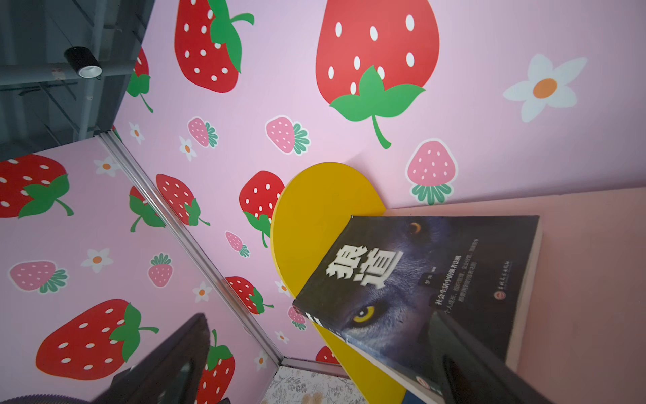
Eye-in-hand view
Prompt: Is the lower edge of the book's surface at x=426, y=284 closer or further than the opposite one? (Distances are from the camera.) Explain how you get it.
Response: Normal (right, down, forward): x=-0.54, y=-0.79, z=-0.30
Result: Closer

